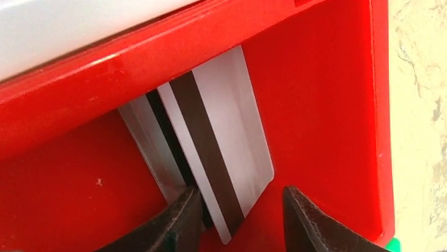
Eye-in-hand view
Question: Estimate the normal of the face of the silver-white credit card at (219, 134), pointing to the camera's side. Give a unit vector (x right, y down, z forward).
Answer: [0.69, 0.14, -0.71]

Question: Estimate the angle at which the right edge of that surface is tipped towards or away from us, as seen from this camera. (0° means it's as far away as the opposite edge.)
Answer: Away from us by 44 deg.

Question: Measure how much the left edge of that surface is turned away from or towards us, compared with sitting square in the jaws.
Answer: Towards us by 47 deg.

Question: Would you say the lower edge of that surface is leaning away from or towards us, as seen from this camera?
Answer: Away from us.

